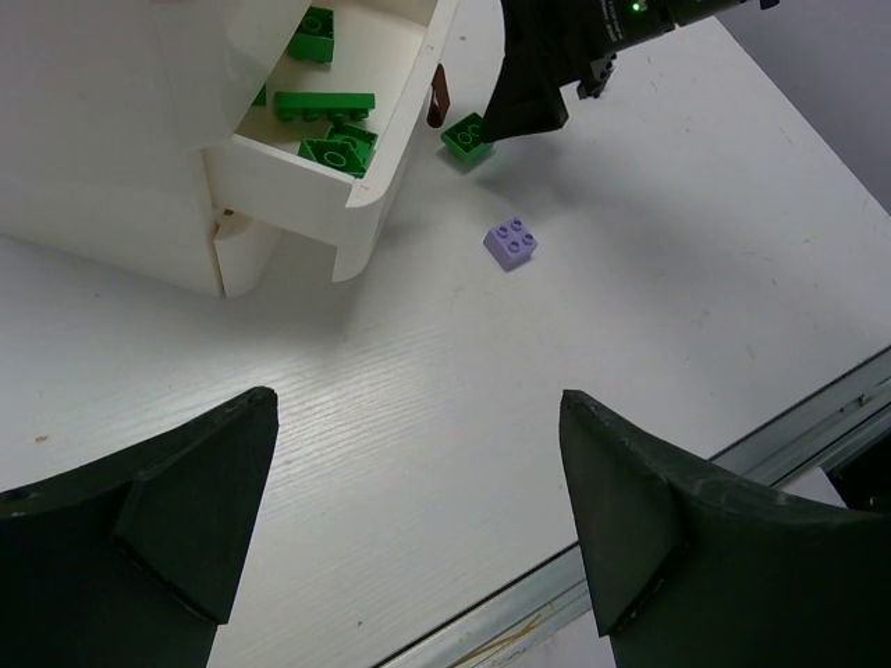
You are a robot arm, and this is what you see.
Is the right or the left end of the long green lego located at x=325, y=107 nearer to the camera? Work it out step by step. Ends: right x=375, y=108; left x=274, y=105
Axis, left to right (right, down, forward): (0.93, -0.09, 0.35)
Result: the left end
